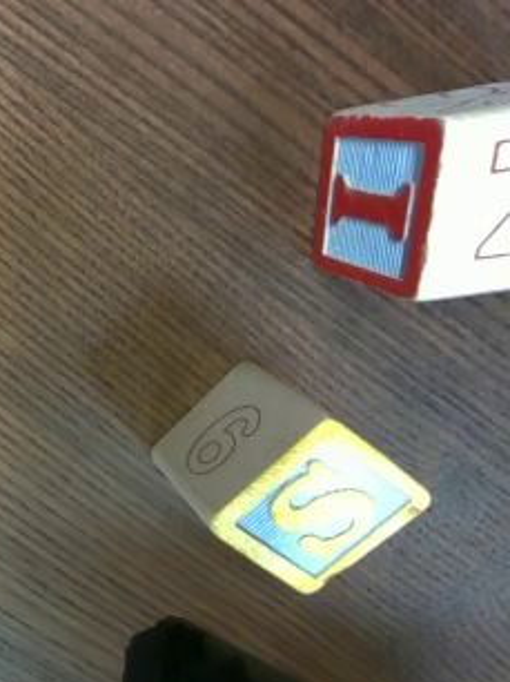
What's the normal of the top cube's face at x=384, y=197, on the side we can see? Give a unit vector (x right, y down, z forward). (-0.89, 0.14, -0.44)
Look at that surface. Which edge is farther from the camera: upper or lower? lower
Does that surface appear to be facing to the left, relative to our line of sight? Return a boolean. true
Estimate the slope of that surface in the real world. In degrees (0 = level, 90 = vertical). 89 deg
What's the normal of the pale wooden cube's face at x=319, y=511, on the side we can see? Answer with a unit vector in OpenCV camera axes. (0.38, 0.34, -0.86)
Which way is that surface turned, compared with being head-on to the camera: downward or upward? down
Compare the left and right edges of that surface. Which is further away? right
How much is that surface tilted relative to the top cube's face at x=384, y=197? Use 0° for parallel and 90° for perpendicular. 85 deg
